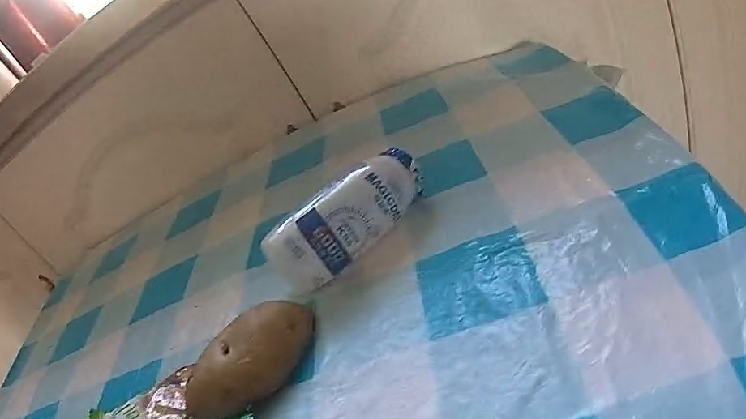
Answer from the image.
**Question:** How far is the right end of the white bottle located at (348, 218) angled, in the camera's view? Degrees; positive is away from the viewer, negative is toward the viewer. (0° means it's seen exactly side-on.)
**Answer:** 20

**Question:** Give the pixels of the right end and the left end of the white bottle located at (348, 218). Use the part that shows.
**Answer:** (416, 161) and (280, 276)

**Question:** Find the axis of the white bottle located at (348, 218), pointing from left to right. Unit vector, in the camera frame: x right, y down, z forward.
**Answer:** x=0.71, y=-0.60, z=0.37

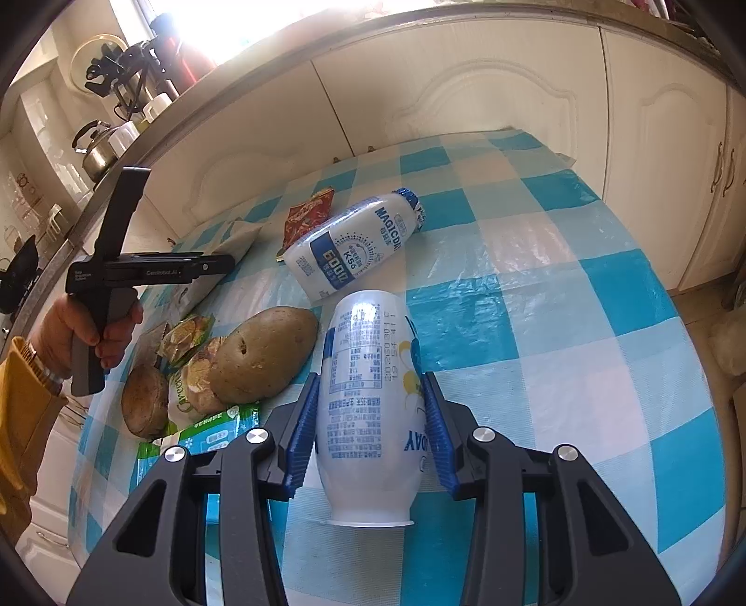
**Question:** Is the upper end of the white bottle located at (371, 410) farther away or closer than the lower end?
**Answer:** Farther away.

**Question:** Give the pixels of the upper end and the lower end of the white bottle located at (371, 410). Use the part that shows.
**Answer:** (366, 289) and (377, 528)

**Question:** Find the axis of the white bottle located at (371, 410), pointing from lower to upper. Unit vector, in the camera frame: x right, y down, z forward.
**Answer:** x=-0.04, y=-0.83, z=0.55

